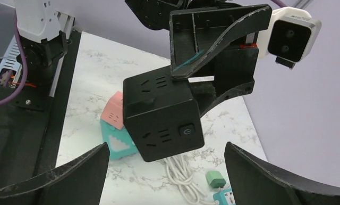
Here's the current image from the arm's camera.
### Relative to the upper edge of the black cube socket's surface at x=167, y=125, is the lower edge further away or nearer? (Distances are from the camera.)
further away

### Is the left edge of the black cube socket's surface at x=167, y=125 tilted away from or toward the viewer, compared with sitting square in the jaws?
toward

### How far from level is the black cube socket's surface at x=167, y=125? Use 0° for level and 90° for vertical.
75°

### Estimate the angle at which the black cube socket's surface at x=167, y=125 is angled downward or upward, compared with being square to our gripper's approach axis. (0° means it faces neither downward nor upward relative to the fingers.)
8° up

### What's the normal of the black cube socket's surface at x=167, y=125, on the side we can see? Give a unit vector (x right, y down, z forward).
(0.16, 0.58, -0.80)

